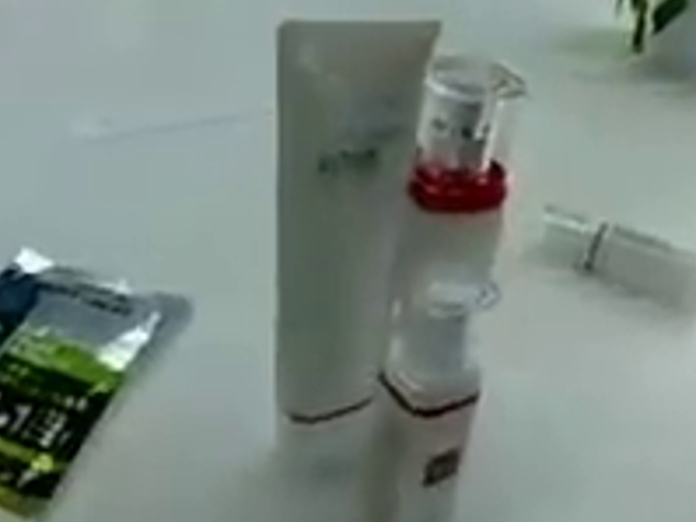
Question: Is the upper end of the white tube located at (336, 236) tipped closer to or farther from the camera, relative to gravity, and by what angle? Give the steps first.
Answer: Ends: upper (358, 14); lower (324, 458)
Axis, lower to upper (right, down, forward): [0.07, -0.86, -0.51]
Up: [0.10, -0.84, -0.53]
Result: farther from the camera by 1 degree

